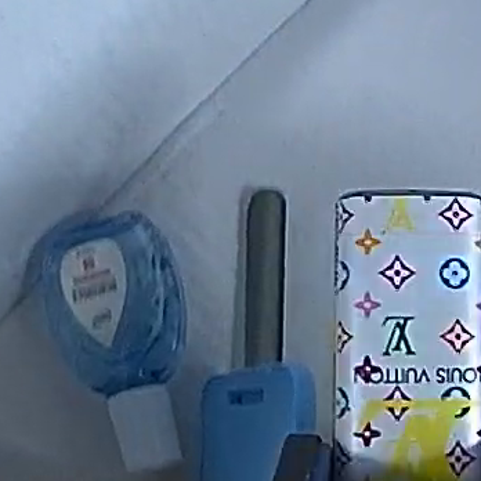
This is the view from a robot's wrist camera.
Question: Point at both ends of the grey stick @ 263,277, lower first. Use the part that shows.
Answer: 261,367 and 265,188

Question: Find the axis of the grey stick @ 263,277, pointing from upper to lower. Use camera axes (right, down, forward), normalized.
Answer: (-0.04, 0.97, -0.25)

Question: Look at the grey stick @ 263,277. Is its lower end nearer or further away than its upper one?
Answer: nearer

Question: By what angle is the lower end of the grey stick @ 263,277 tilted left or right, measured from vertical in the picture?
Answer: left by 1°

